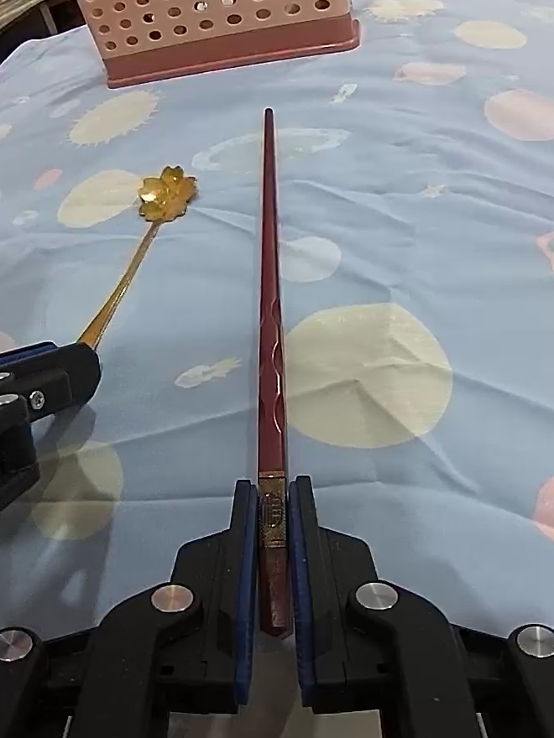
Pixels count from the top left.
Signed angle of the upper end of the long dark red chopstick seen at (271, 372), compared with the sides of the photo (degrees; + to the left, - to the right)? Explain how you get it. Ends: upper (268, 108); lower (274, 635)
Result: 1
